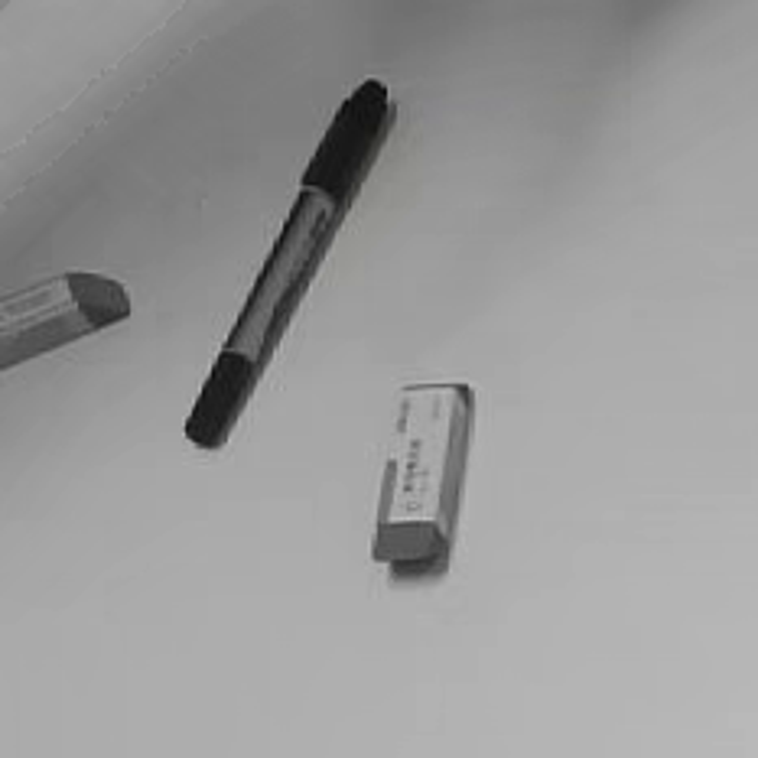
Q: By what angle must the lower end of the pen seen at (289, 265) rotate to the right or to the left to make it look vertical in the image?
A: Turn it 27° to the right.
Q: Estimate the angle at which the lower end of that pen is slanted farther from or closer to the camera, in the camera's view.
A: 34° closer to the camera.
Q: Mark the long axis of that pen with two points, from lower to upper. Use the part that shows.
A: (199, 445) and (380, 83)
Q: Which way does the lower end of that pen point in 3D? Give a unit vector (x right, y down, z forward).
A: [-0.35, 0.77, -0.53]
